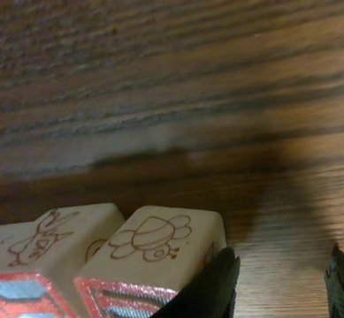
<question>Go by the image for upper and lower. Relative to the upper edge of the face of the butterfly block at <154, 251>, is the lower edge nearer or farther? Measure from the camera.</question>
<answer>Nearer</answer>
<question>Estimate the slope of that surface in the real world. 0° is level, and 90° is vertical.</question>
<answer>86°</answer>
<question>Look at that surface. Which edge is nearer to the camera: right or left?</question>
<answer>Right</answer>
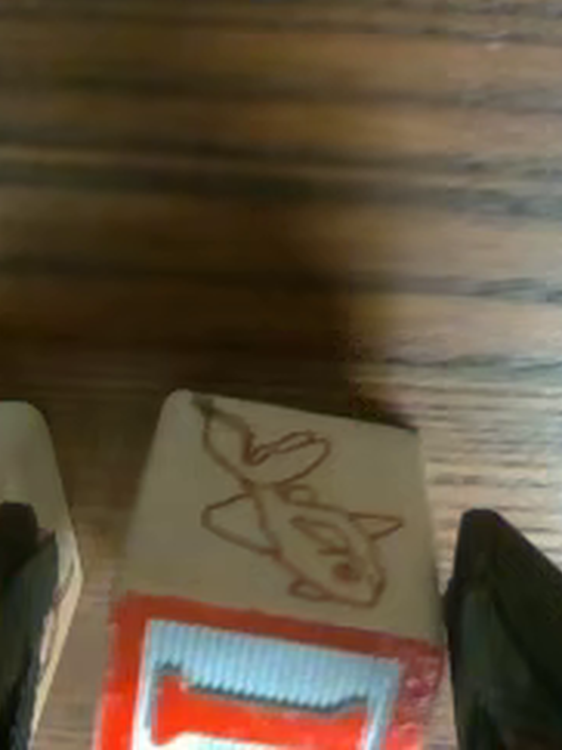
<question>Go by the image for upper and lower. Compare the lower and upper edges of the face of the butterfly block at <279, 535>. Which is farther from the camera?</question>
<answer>Upper</answer>
